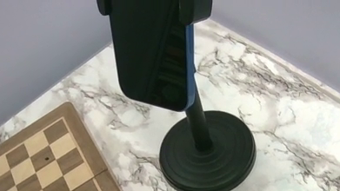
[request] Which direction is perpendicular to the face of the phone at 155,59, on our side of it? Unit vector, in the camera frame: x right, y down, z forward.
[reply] x=-0.64, y=0.34, z=-0.69
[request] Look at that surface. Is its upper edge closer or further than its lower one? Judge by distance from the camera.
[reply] closer
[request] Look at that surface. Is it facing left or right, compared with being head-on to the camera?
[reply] left
